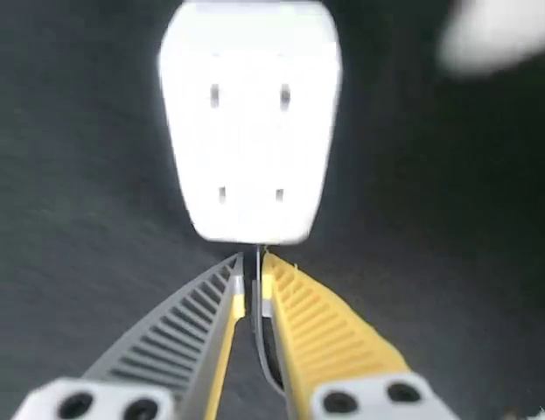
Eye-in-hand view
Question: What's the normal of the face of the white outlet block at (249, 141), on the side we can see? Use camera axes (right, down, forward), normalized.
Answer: (-0.02, 0.69, -0.72)

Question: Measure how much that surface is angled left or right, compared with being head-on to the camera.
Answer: 5 deg left

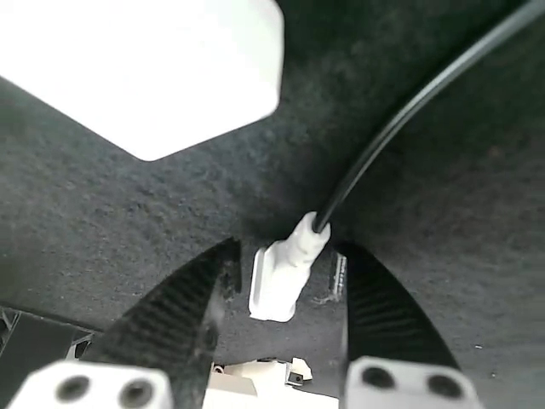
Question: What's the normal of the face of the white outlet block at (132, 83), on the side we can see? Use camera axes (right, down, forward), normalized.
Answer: (-0.01, 0.86, -0.51)

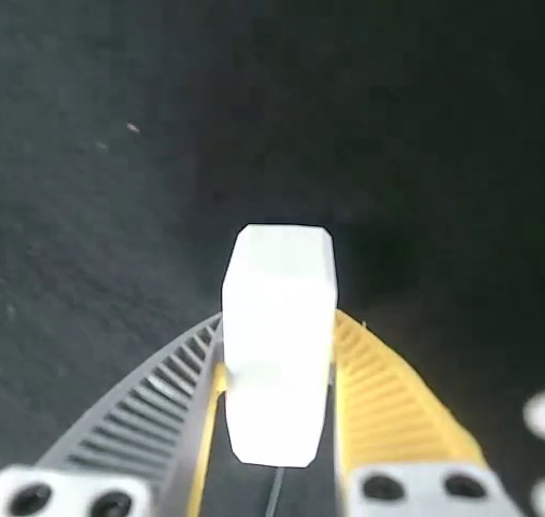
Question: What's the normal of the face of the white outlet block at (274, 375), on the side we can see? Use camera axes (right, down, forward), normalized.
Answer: (-0.06, 0.53, -0.84)

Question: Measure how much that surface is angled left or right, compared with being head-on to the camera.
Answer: 5 deg left

